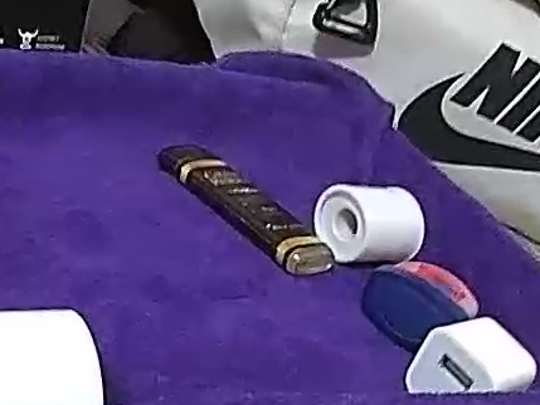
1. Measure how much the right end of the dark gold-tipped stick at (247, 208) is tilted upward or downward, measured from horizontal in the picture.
Downward by 40°.
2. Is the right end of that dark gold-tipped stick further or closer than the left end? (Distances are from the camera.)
Closer.
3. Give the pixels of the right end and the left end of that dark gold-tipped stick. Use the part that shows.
(326, 276) and (166, 144)
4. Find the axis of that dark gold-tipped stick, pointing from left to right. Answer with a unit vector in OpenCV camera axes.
x=0.64, y=0.52, z=-0.57
